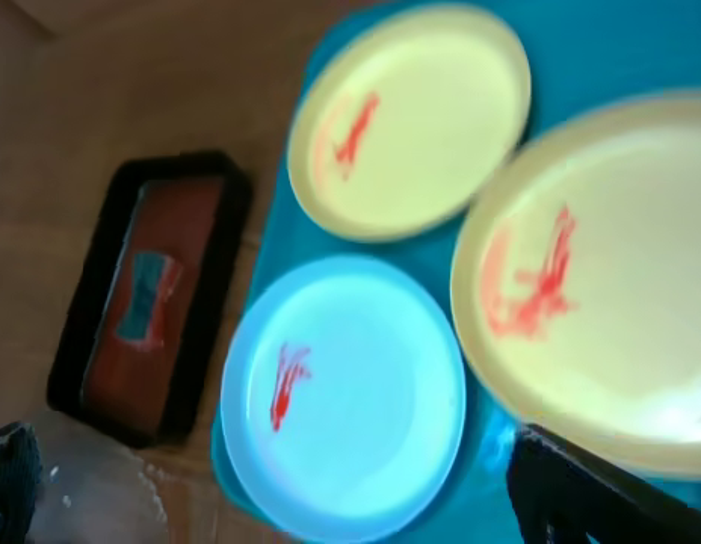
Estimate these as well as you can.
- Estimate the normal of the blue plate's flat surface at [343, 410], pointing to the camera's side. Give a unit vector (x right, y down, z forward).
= x=-0.48, y=-0.27, z=-0.83
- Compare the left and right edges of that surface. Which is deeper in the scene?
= The left edge.
